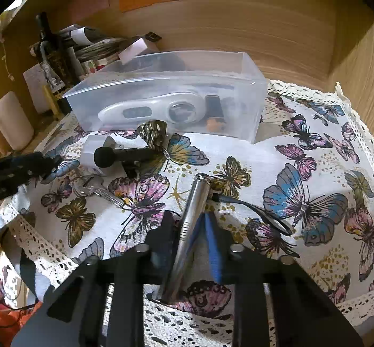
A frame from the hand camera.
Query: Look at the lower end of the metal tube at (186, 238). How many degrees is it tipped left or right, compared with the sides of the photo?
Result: Left by 14°.
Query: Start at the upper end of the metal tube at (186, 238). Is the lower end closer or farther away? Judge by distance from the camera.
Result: Closer.
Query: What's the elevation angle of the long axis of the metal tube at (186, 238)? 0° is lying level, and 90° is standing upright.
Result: 1°.
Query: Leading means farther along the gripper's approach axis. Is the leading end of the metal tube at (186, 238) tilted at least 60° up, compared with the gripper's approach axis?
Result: No.
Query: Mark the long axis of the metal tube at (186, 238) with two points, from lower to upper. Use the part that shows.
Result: (169, 303) and (202, 173)
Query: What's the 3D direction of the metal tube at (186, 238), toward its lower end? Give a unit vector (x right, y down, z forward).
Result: (-0.23, 0.77, -0.59)
